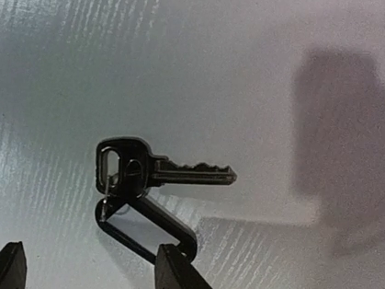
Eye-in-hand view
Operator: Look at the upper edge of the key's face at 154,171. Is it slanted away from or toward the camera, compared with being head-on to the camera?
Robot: toward
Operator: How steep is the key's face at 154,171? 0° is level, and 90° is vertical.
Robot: 5 degrees
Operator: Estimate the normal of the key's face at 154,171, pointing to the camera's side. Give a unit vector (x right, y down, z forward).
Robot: [0.11, 0.29, -0.95]
